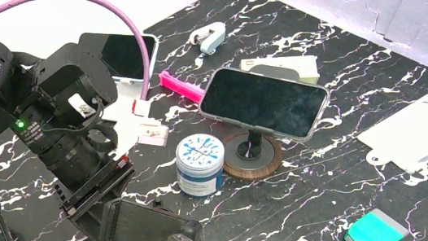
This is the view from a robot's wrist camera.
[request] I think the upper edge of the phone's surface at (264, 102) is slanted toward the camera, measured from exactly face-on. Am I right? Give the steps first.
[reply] Normal (right, down, forward): x=-0.14, y=-0.39, z=-0.91
Result: no
